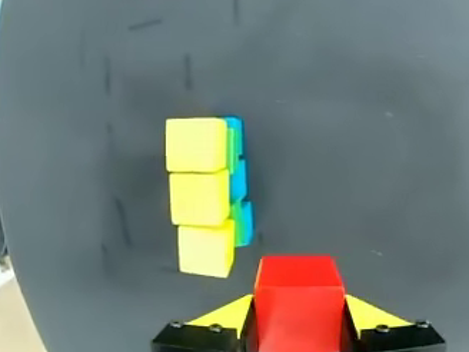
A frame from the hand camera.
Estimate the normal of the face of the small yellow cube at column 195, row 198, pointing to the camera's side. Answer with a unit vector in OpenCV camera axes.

(-0.13, 0.12, -0.98)

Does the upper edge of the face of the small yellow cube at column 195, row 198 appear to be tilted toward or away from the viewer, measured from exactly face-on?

toward the viewer

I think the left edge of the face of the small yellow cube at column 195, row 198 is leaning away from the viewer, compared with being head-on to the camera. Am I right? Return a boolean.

true

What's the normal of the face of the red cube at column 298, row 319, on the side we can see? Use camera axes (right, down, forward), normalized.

(-0.21, 0.10, -0.97)

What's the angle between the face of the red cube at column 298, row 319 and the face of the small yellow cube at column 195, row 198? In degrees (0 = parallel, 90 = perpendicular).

5 deg

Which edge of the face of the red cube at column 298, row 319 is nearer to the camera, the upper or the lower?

the upper edge

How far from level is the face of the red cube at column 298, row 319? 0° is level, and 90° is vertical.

4 deg

